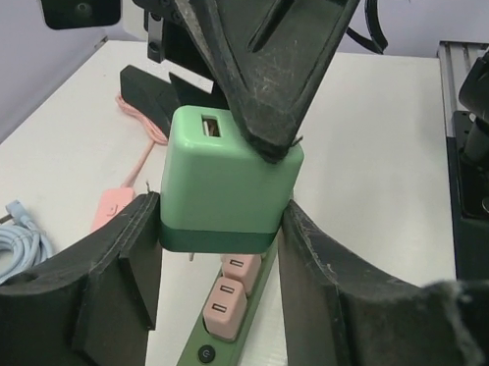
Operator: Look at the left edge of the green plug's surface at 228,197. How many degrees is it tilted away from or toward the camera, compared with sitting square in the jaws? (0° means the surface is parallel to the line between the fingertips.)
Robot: toward the camera by 7°
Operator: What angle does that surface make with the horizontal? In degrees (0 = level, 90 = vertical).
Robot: 79°
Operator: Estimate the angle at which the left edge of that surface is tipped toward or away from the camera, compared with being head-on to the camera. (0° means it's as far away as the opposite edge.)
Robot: toward the camera by 6°
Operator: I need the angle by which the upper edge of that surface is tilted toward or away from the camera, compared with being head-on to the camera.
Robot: toward the camera by 39°
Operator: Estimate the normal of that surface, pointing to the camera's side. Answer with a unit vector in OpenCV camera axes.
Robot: [0.12, 0.59, -0.80]
